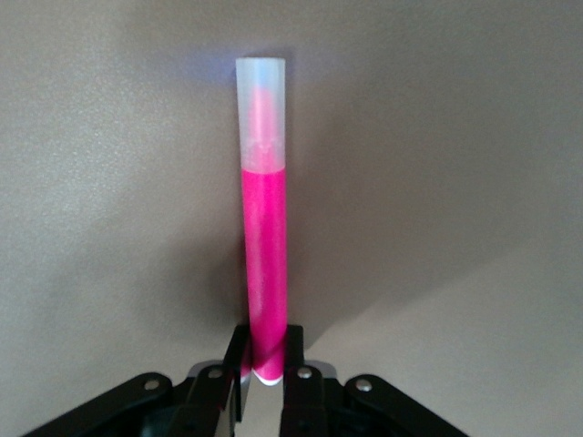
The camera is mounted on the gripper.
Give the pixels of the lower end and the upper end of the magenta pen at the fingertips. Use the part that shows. 270,384 and 260,58
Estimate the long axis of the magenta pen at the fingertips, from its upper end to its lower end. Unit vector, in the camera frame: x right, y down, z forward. [0.00, 0.93, 0.37]
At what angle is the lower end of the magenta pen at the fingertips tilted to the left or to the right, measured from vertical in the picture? 2 degrees right.
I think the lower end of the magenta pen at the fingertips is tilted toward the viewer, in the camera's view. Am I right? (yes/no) No.
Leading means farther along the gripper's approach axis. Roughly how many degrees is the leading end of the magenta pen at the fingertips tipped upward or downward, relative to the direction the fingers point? 75 degrees down.
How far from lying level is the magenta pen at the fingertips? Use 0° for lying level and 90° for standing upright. 0 degrees.
